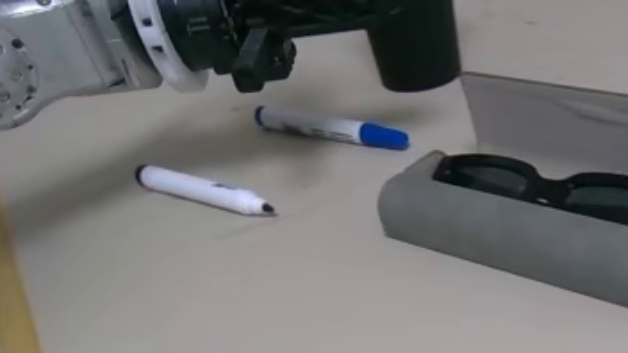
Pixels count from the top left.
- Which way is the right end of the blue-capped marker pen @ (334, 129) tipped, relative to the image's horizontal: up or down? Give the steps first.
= Ends: right (408, 141); left (255, 115)
Result: down
